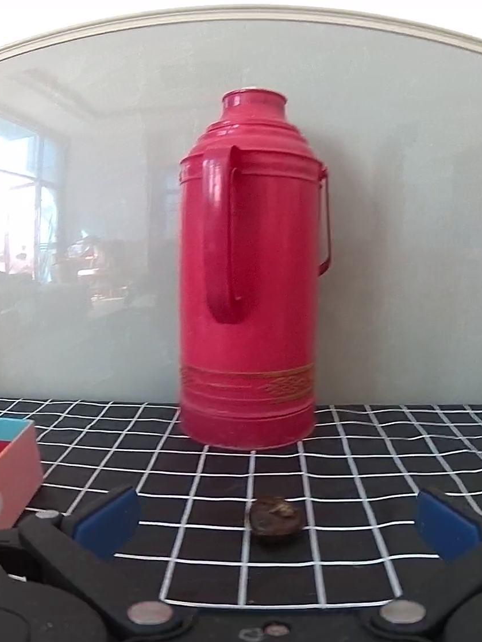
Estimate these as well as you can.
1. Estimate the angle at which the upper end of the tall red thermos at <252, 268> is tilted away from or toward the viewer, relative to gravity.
toward the viewer by 2 degrees
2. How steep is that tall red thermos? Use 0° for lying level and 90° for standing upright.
88 degrees
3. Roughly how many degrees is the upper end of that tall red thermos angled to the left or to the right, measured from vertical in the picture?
to the right by 2 degrees
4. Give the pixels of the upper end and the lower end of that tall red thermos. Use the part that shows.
<260, 88> and <248, 450>
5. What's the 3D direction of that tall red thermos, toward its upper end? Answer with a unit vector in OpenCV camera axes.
x=0.02, y=-0.98, z=-0.19
